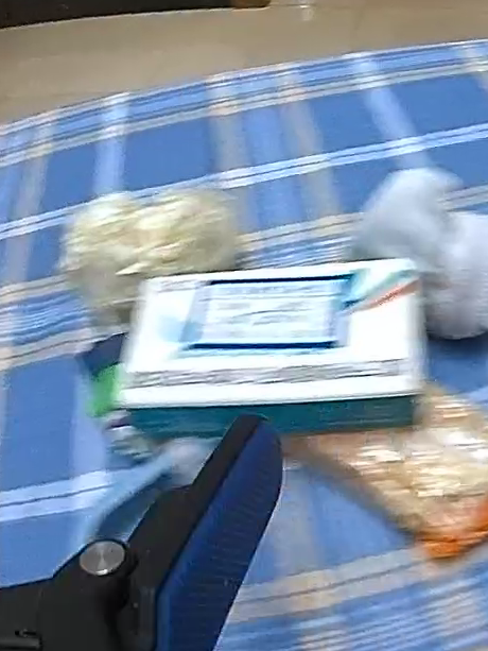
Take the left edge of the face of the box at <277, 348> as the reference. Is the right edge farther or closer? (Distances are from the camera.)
closer
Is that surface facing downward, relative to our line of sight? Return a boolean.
false
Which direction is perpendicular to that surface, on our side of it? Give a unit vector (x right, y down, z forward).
(-0.26, -0.59, -0.76)
